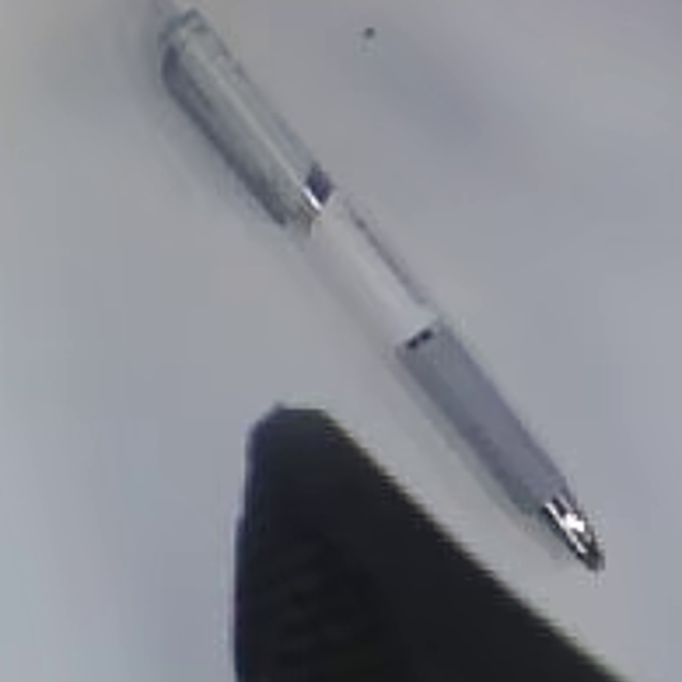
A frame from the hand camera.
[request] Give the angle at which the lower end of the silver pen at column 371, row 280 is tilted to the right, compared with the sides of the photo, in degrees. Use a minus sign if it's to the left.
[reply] 40
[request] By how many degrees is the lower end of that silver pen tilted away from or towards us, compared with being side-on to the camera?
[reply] 1° towards
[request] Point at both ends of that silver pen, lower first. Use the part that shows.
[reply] column 606, row 563 and column 160, row 25
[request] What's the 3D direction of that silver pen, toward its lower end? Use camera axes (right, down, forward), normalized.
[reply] x=0.62, y=0.78, z=0.00
